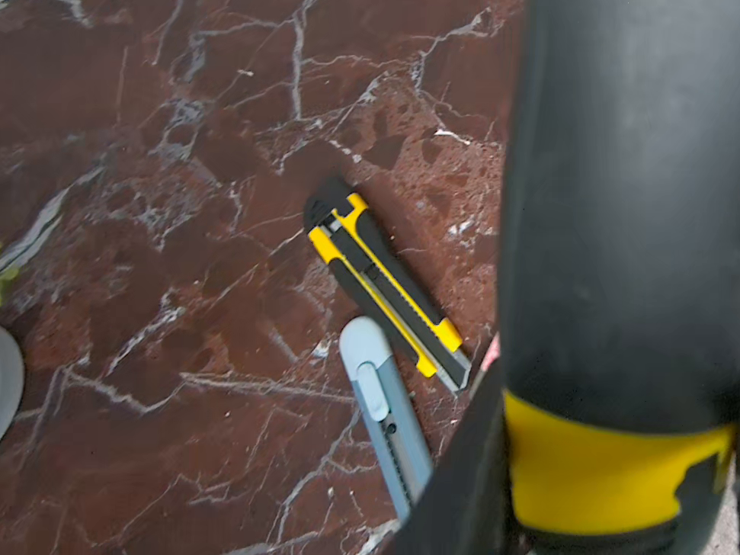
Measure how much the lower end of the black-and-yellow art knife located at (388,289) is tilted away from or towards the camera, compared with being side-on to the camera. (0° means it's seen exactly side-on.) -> towards by 12 degrees
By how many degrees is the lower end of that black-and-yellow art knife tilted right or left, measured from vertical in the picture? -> right by 38 degrees
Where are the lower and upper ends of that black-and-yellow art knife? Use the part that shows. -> (464,385) and (310,191)
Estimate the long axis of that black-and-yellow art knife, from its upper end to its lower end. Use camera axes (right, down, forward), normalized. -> [0.61, 0.76, -0.24]
